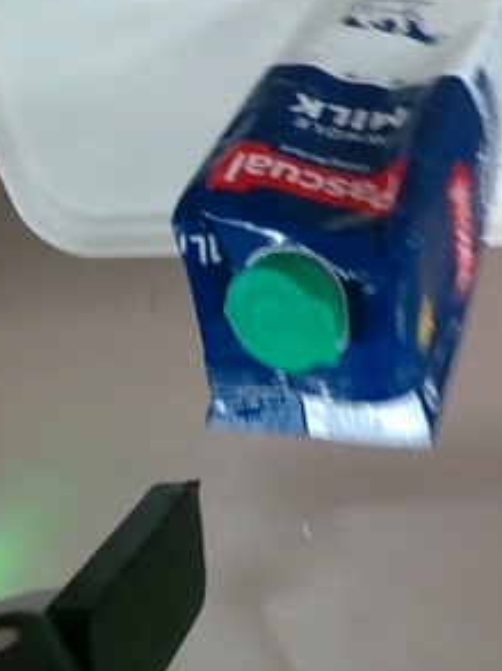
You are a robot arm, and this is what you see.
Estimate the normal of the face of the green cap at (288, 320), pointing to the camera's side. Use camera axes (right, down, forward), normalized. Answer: x=-0.40, y=0.58, z=-0.71
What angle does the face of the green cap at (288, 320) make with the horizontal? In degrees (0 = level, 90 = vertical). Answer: 8 degrees.
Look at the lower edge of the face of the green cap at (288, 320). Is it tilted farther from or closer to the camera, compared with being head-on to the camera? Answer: Farther from the camera.
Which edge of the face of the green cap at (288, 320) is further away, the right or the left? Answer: The left edge.
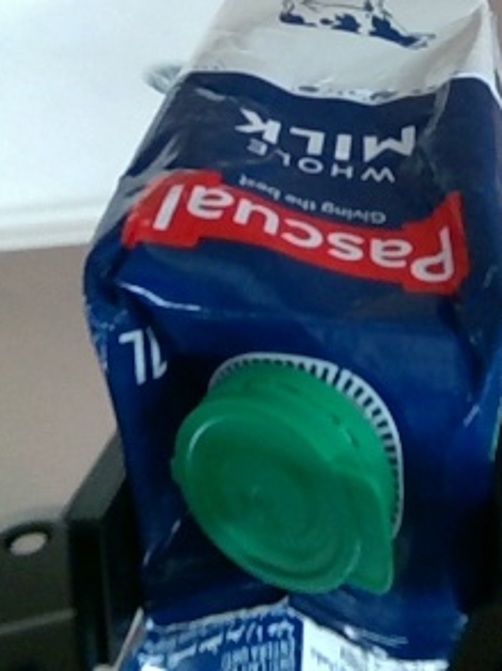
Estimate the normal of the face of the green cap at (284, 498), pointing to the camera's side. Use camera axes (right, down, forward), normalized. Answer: x=-0.34, y=0.51, z=-0.79
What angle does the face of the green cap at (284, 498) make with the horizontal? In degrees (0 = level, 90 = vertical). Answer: 14 degrees.
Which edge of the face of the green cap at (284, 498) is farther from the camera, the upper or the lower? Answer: The lower edge.
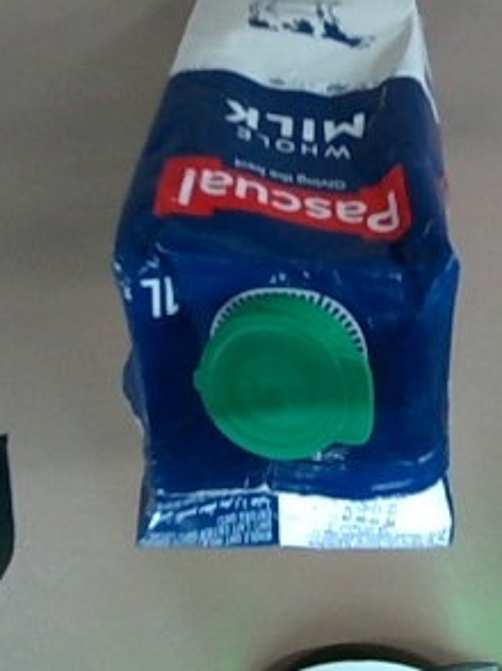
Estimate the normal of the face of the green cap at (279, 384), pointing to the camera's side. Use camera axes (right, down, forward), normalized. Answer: x=-0.12, y=0.43, z=-0.90
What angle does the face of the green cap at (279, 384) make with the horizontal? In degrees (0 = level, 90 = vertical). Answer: 13 degrees.
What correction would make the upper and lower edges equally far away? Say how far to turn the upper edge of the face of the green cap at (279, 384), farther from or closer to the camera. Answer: Turn it farther from the camera by 29 degrees.
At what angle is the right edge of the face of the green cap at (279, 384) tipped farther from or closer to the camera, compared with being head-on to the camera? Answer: Closer to the camera by 6 degrees.
